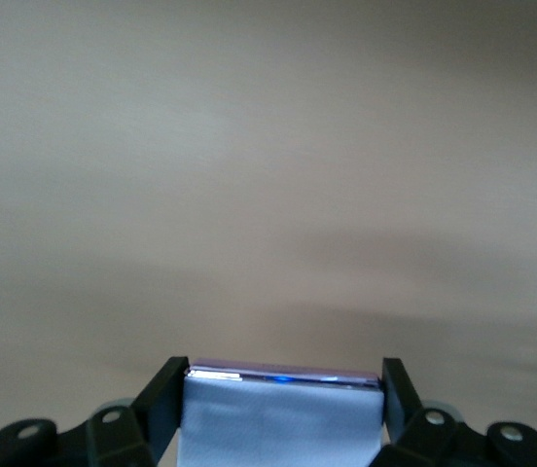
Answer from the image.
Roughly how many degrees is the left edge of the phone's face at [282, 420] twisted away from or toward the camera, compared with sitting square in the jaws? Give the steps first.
Normal (right, down, forward): [-0.15, 0.05, -0.99]
Line between the fingertips: [0.99, -0.01, -0.11]
Result: Away by 2°.
